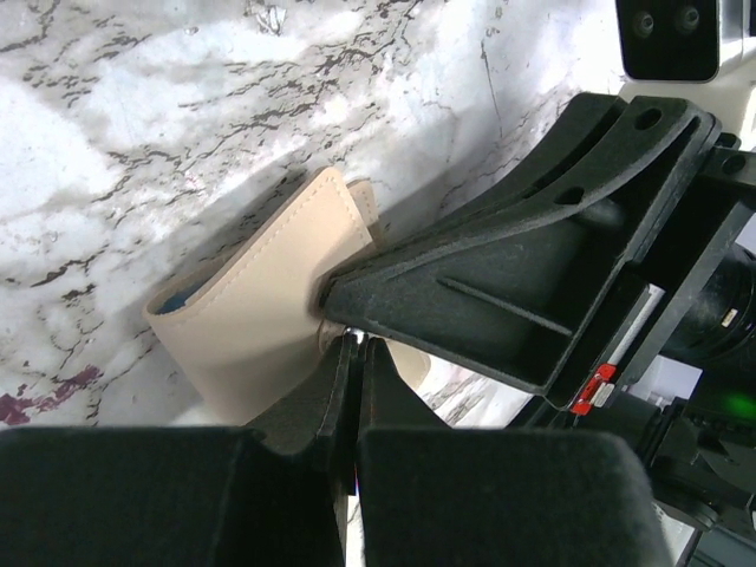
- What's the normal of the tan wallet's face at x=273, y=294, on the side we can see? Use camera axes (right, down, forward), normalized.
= x=0.69, y=0.31, z=-0.65
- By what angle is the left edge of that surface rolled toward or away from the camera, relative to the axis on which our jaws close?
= Toward by 44 degrees.
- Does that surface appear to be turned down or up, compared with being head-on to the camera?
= Down.
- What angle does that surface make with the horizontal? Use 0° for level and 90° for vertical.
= 0 degrees.
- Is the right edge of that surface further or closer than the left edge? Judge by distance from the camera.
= Further.
